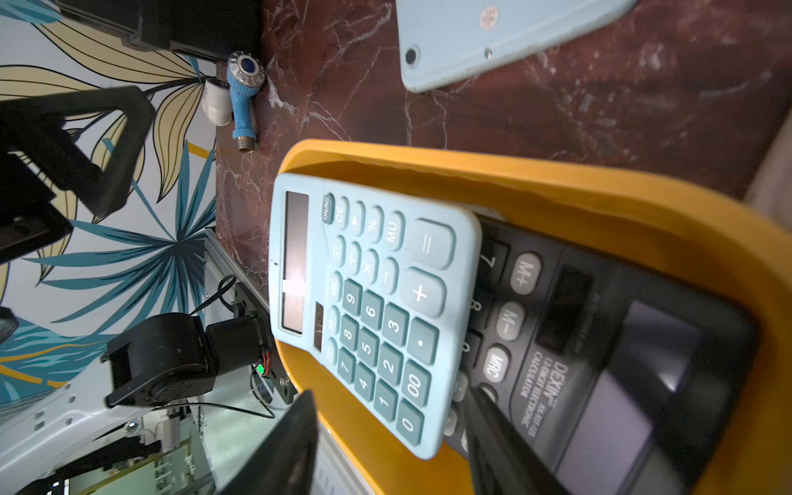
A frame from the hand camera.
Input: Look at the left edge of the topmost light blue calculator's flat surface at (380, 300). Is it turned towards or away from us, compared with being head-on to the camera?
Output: Away from us
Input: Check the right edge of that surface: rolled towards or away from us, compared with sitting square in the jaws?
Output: Towards us
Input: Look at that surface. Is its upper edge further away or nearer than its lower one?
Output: Nearer
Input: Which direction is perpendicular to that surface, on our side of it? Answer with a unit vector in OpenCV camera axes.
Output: [-0.67, 0.10, -0.74]
